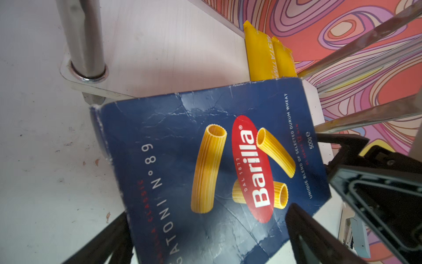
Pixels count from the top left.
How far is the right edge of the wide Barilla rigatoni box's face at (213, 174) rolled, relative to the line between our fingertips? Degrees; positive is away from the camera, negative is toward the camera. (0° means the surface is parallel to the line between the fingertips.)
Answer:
28
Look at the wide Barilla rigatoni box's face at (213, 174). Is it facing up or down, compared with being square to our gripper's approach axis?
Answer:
up
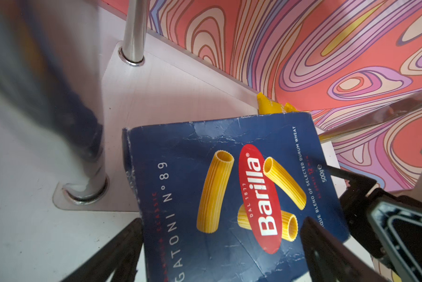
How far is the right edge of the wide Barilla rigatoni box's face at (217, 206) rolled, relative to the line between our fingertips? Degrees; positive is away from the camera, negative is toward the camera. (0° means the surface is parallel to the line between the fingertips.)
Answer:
25
